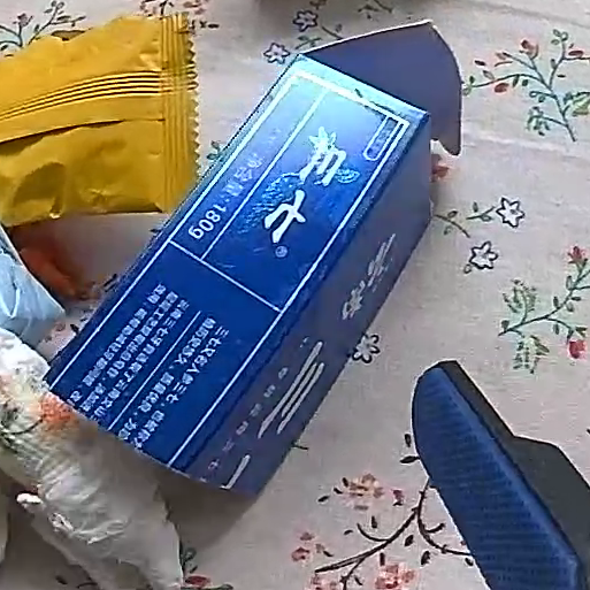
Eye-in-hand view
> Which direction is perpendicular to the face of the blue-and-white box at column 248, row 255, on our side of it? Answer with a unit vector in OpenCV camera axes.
[-0.03, -0.32, -0.95]
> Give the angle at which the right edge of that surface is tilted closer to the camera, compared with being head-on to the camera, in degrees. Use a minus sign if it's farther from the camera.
6
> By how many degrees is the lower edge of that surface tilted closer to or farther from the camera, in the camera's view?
closer by 22 degrees
